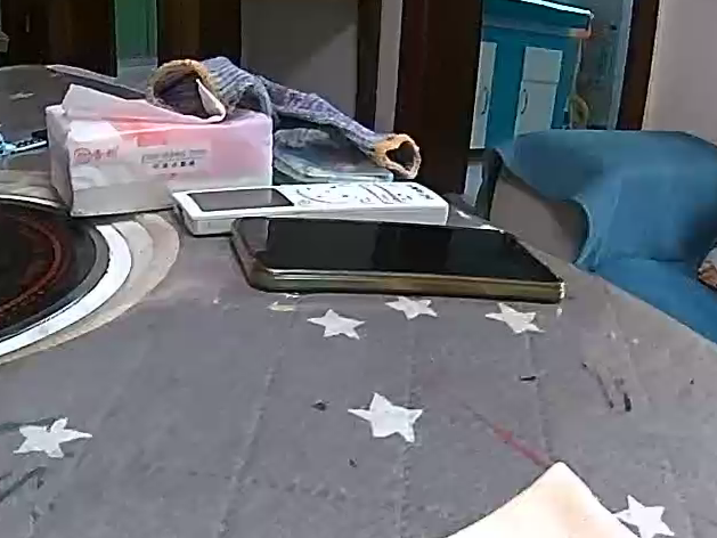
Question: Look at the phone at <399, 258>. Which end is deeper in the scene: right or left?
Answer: Right

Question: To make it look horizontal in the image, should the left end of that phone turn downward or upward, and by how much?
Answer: Turn it down by 2 deg

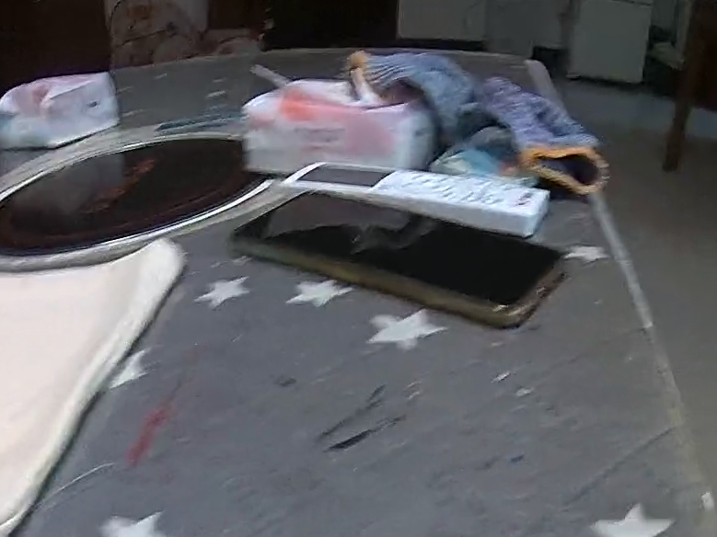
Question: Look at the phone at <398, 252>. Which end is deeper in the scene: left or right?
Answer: Left

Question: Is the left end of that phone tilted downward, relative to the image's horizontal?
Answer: No

